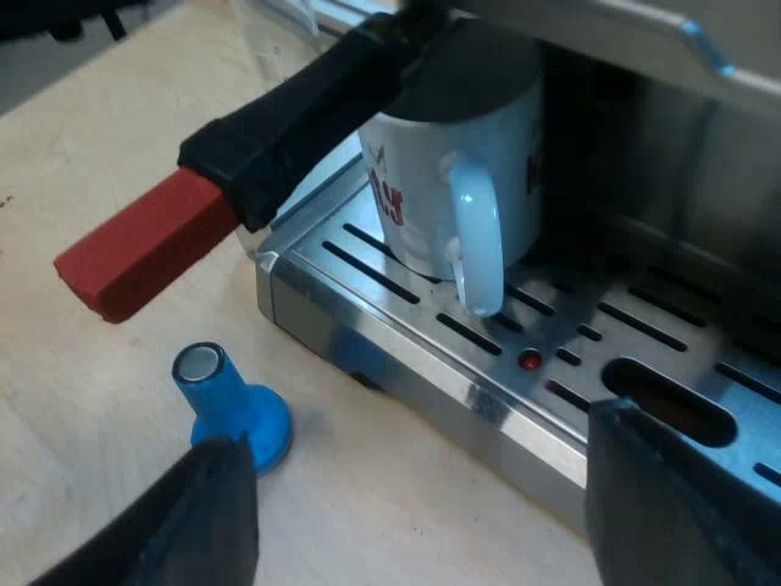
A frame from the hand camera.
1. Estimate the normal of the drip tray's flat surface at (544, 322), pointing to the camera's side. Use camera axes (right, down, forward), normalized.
[-0.17, -0.62, -0.77]
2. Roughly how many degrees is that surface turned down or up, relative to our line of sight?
36 degrees up
